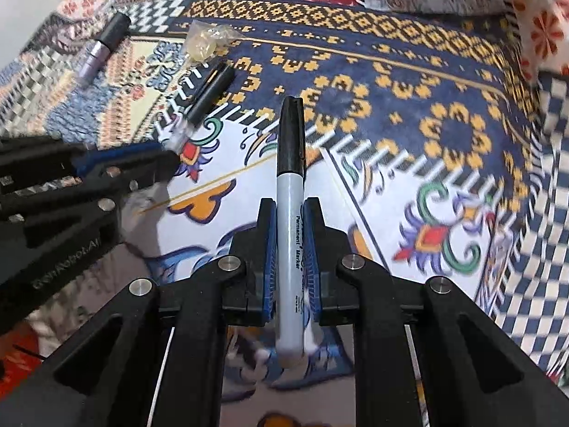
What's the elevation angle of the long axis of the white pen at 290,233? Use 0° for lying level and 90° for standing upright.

8°

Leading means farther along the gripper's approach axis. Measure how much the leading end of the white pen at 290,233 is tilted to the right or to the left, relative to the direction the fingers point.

1° right

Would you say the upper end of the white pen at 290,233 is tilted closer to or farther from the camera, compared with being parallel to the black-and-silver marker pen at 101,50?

Farther

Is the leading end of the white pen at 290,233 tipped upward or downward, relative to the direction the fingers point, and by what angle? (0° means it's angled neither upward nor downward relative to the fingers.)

37° up

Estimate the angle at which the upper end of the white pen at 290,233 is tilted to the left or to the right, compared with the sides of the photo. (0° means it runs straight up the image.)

0°

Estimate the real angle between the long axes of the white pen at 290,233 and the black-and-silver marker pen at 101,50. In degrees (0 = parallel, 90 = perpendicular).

27°

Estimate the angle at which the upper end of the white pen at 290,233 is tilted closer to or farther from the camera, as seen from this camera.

25° farther

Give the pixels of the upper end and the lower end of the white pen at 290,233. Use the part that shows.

290,96 and 289,366

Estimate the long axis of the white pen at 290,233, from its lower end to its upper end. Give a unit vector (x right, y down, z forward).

[0.01, -0.92, 0.39]

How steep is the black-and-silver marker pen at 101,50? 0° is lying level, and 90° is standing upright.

7°

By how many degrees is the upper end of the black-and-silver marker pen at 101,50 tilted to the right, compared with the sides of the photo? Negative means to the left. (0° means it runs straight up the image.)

33

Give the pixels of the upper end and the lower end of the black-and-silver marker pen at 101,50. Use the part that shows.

125,15 and 79,86

